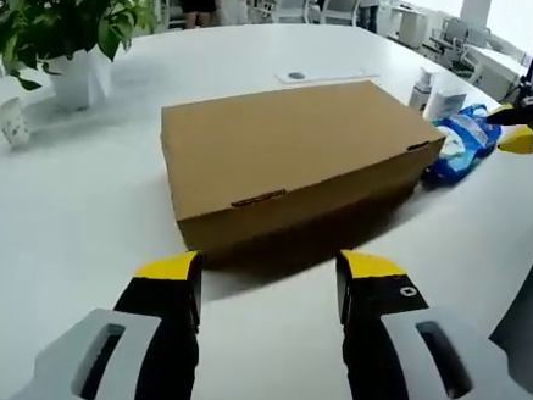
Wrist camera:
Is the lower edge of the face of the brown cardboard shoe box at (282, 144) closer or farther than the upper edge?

closer

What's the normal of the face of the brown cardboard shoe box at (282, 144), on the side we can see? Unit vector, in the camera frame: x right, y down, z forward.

(0.05, -0.63, -0.77)

